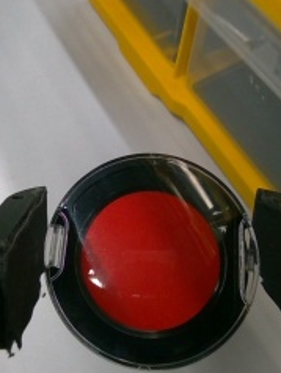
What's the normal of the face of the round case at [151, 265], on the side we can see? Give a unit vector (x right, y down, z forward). [0.01, -0.28, -0.96]
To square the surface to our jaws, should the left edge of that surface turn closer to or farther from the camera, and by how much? Turn it closer to the camera by 4 degrees.
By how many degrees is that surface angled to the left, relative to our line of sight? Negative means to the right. -2
